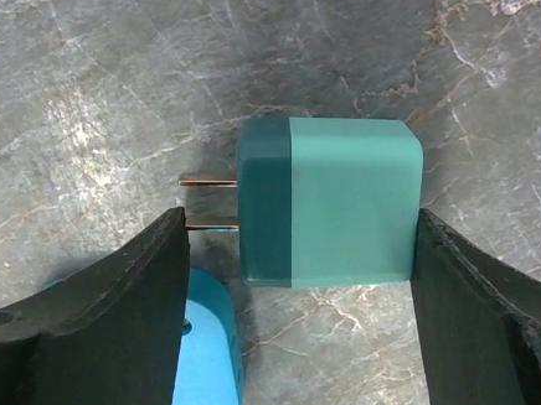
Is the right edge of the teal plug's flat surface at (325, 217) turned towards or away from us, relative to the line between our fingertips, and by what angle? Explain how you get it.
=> Normal (right, down, forward): [-0.02, 0.33, -0.94]
Line between the fingertips: [1.00, 0.00, -0.07]
Result: Away by 3°
